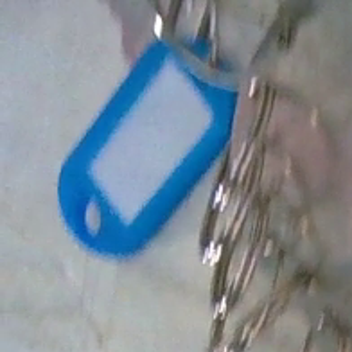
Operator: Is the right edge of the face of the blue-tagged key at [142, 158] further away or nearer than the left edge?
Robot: Nearer.
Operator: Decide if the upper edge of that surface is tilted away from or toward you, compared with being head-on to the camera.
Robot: Away.
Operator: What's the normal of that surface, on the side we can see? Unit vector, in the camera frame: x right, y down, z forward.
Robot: (-0.72, -0.14, -0.68)
